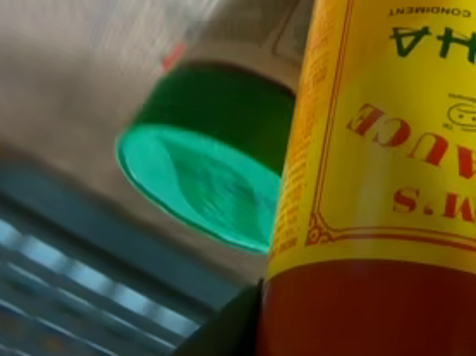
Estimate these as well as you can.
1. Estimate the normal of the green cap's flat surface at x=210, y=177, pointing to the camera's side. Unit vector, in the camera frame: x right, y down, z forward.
(-0.43, 0.80, -0.42)
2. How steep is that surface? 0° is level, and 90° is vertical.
0 degrees
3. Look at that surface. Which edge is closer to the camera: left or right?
Right
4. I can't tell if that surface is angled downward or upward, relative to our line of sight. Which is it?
Down
